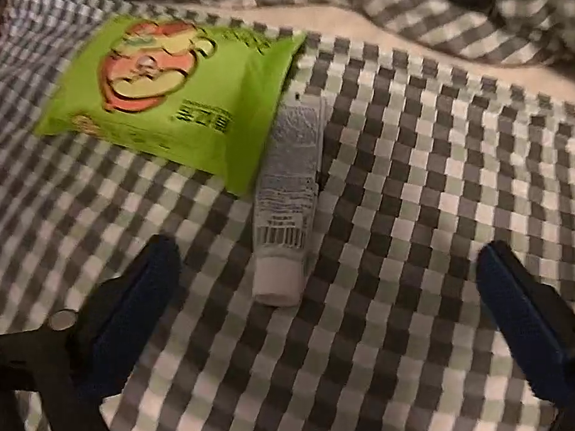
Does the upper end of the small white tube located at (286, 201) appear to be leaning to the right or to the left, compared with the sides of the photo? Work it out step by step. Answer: Ends: upper (302, 95); lower (271, 306)
Result: right
